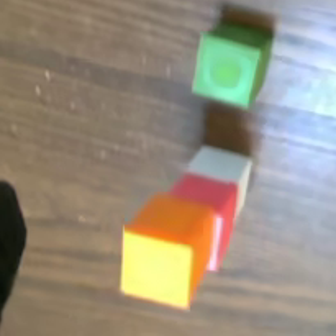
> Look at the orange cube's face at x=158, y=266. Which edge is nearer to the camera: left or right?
right
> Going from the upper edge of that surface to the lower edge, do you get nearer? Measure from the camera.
nope
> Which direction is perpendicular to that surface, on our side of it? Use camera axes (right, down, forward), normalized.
[-0.38, 0.39, -0.84]
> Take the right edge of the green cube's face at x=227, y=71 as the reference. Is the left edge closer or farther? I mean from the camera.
farther
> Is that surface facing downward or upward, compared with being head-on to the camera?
down
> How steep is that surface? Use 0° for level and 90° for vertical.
1 degree
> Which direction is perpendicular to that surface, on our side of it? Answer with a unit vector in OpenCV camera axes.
[-0.38, 0.41, -0.83]
